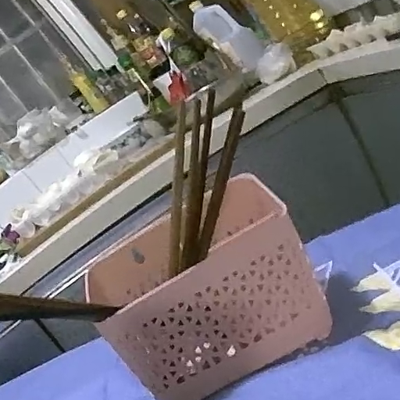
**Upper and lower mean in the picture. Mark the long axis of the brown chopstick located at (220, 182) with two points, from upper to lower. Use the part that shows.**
(241, 103) and (199, 261)

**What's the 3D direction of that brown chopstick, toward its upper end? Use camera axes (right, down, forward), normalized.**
x=0.22, y=-0.88, z=-0.42

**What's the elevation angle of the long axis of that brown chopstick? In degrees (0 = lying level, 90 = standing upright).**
46°

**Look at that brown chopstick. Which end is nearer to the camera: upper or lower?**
upper

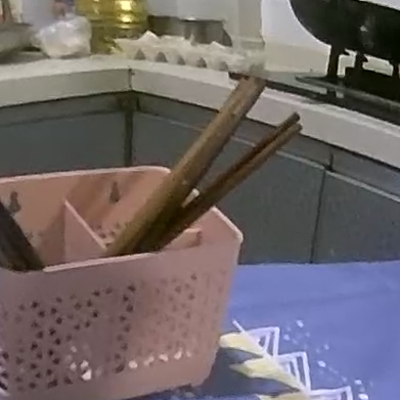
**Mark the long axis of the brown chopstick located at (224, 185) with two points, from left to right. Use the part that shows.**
(146, 251) and (300, 118)

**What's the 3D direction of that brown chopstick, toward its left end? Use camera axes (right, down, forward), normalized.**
x=-0.76, y=0.64, z=0.07

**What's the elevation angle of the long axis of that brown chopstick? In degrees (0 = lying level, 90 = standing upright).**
47°

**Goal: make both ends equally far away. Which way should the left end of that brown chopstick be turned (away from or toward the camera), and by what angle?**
turn it 2° toward the camera

